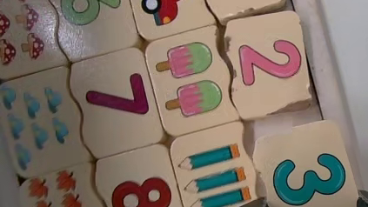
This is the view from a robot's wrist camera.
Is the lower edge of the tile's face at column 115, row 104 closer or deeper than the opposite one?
closer
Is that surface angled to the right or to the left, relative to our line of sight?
left
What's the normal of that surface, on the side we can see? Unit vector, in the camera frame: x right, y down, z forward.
(-0.26, -0.22, -0.94)
